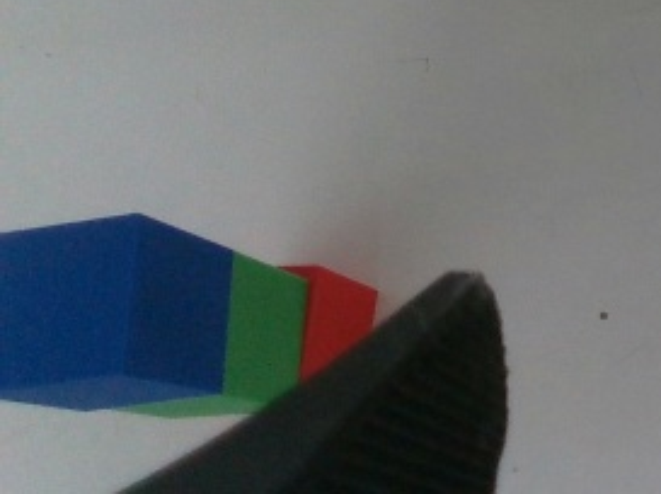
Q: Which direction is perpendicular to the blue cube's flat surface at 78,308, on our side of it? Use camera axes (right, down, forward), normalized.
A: [-0.46, -0.20, -0.86]
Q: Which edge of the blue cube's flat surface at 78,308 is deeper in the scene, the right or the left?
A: Left
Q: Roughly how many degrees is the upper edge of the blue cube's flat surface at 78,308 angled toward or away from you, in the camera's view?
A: 12 degrees away
